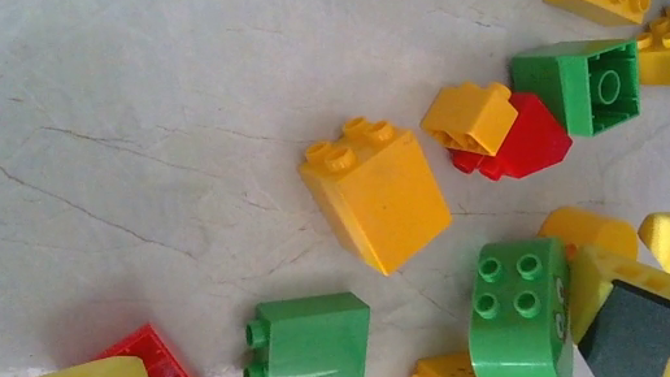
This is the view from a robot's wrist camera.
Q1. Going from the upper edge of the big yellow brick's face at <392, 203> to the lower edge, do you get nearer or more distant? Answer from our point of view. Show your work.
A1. Normal (right, down, forward): x=0.41, y=0.17, z=-0.90
Result: more distant

